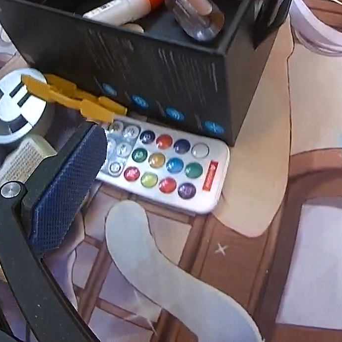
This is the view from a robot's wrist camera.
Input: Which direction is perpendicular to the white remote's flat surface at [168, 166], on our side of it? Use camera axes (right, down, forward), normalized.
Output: [-0.21, -0.34, -0.92]
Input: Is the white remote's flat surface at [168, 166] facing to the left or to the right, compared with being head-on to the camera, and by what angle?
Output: 14° to the left.
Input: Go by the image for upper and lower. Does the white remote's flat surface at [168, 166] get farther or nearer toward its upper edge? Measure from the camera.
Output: Farther.
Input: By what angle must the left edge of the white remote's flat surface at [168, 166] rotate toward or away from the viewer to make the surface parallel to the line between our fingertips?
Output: Turn it 3° toward the viewer.
